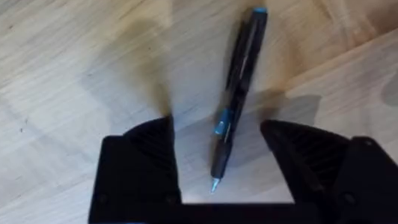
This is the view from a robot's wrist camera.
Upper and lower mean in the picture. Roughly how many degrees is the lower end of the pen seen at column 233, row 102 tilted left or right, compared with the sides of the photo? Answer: Left by 13 degrees.
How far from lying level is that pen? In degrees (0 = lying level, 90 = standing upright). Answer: 2 degrees.
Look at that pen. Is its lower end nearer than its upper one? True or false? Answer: False.
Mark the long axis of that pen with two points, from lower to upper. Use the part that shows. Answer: column 212, row 192 and column 256, row 6
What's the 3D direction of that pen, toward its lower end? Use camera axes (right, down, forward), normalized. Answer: x=-0.16, y=0.89, z=0.43
